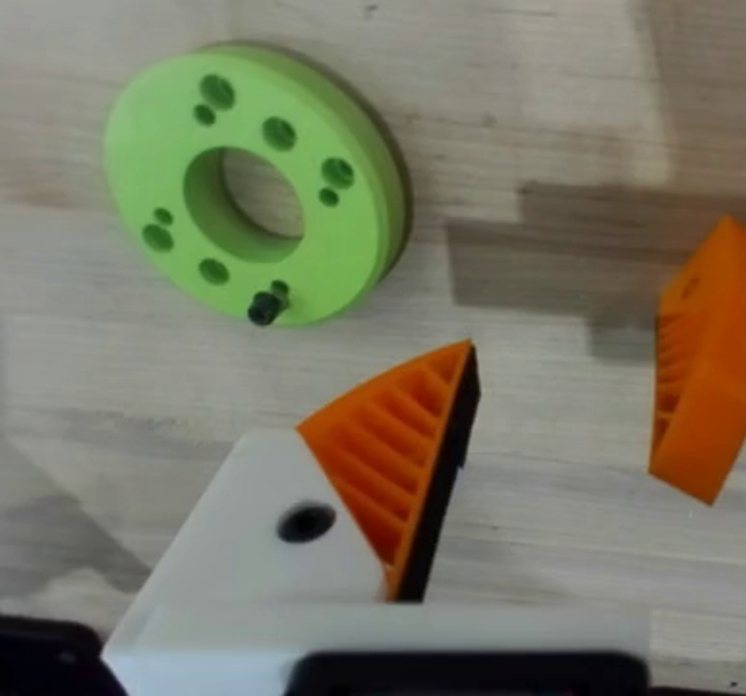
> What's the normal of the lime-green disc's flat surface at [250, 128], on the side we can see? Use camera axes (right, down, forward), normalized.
(-0.36, 0.54, -0.76)
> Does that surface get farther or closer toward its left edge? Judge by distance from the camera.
farther
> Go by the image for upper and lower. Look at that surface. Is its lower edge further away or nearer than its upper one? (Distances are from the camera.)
further away
